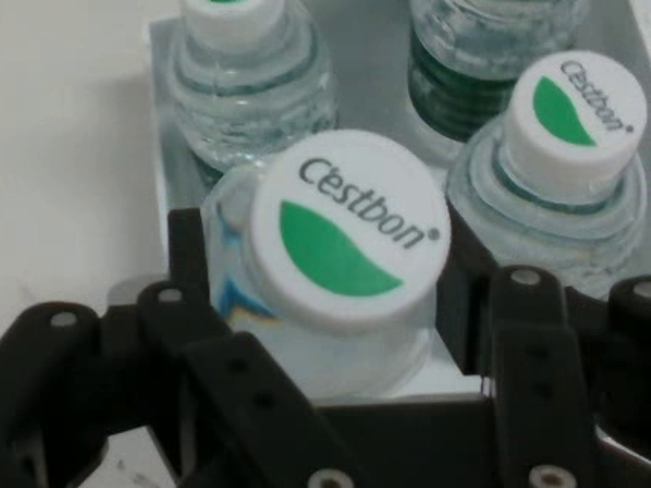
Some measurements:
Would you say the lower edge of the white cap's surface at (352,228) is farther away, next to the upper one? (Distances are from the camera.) No
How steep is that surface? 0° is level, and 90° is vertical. 5°
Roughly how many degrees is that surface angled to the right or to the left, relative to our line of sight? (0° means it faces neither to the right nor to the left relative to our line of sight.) 5° to the right
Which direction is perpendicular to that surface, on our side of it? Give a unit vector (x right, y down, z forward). x=0.06, y=-0.32, z=-0.94
